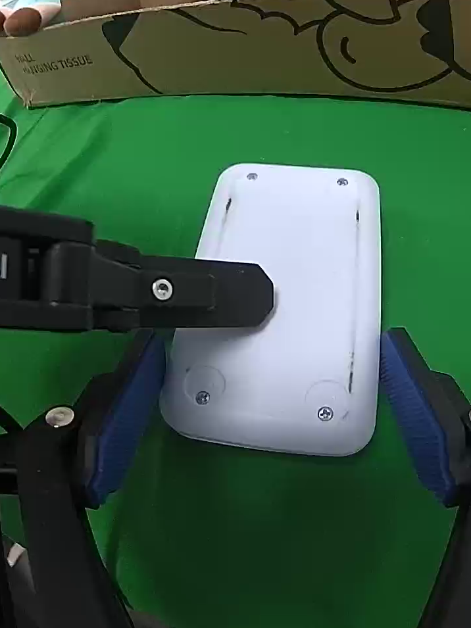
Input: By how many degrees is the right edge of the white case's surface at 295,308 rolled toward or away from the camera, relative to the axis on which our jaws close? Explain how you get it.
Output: Normal (right, down, forward): x=-0.17, y=-0.33, z=-0.93
Line between the fingertips: x=1.00, y=0.01, z=-0.08
Result: Toward by 6 deg.
